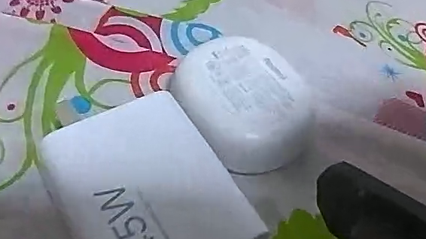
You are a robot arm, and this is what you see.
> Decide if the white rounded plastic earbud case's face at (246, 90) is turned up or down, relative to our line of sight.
Up
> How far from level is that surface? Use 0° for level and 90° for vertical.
3 degrees
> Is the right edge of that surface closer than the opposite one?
No
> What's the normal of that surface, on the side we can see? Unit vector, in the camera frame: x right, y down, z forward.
(0.13, -0.58, -0.81)
